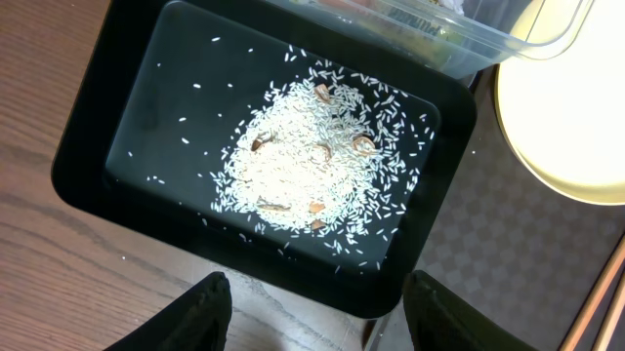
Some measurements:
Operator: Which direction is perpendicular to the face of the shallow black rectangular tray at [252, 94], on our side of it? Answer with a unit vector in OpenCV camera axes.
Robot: x=0.00, y=0.06, z=-1.00
